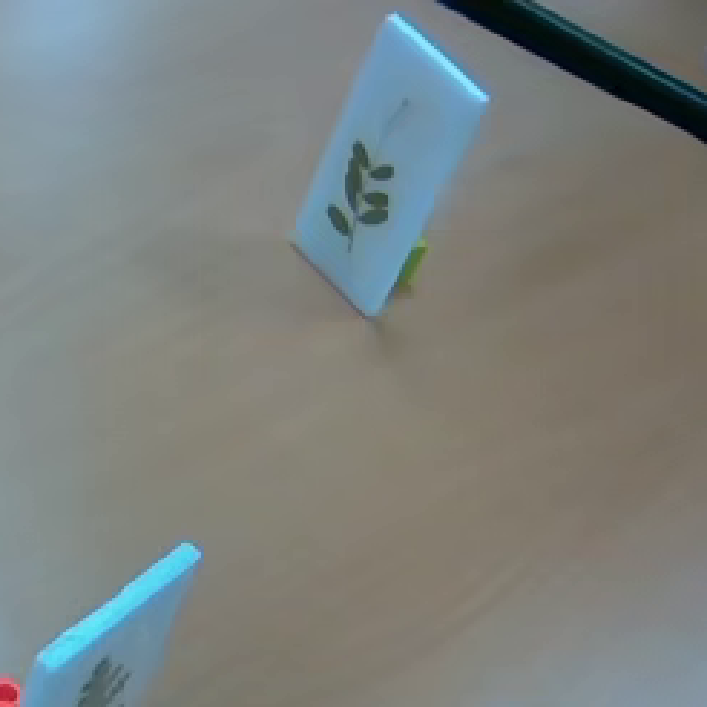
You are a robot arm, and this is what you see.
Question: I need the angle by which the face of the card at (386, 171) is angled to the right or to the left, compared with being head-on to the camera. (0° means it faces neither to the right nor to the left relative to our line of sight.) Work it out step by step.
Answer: Normal (right, down, forward): (-0.78, -0.02, -0.63)
Result: to the left by 50 degrees

